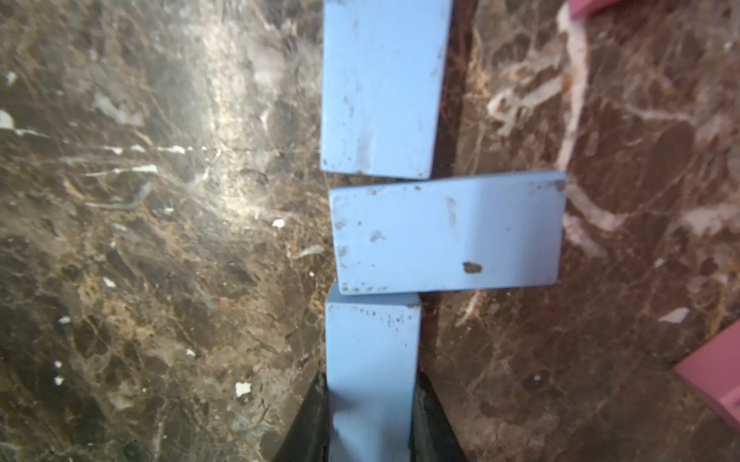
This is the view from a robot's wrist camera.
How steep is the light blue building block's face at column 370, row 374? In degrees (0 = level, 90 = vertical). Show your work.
Normal (right, down, forward): (-0.04, 0.23, -0.97)
Up: (-0.04, 0.24, -0.97)
Result: 1 degree

